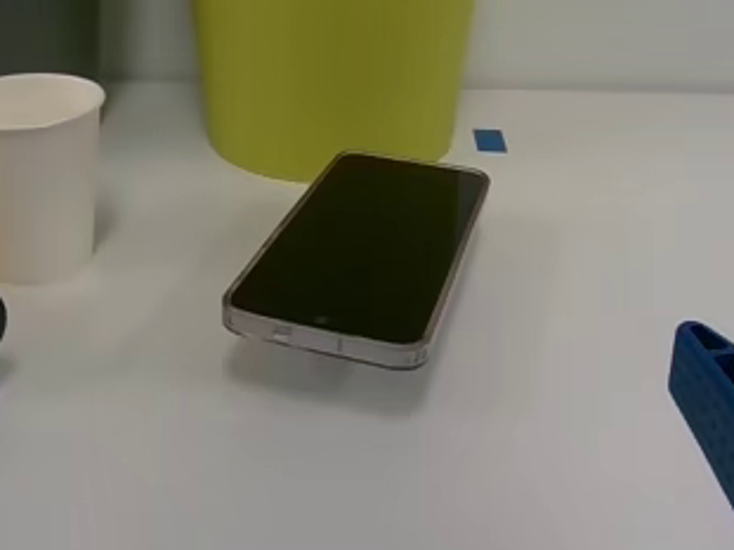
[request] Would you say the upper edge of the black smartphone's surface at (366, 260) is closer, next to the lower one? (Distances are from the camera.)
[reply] Nope.
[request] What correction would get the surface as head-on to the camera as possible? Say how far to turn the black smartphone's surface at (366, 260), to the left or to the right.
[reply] Turn it left by 6 degrees.
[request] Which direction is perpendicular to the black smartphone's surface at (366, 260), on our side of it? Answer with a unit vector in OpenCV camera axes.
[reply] x=0.05, y=-0.85, z=-0.52
